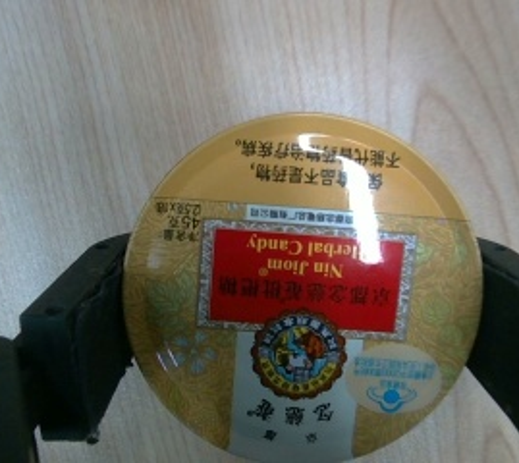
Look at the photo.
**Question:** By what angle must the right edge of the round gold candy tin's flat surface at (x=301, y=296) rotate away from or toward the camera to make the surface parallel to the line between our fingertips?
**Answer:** turn it away from the camera by 1°

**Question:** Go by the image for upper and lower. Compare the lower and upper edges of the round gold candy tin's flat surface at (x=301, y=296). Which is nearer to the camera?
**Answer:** the upper edge

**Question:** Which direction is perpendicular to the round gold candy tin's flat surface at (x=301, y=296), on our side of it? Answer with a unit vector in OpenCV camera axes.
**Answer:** (0.01, 0.07, -1.00)

